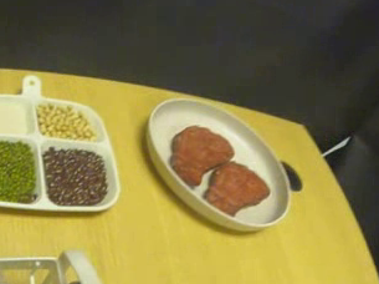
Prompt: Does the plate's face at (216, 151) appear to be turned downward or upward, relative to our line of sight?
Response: up

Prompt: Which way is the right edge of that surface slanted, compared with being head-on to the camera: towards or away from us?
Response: away

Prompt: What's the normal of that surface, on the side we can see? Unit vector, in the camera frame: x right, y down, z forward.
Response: x=0.49, y=-0.65, z=-0.58

